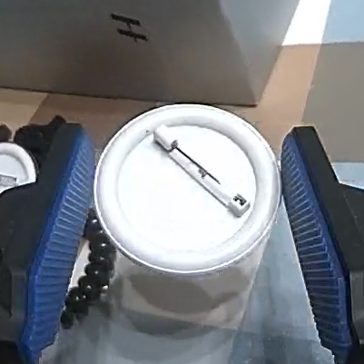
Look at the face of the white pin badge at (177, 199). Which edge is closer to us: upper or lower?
lower
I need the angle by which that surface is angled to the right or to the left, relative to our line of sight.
2° left
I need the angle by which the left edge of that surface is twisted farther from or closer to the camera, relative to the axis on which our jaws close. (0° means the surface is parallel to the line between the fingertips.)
1° farther
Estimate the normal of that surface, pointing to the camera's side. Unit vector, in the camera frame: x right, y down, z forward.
x=-0.03, y=-0.36, z=-0.93
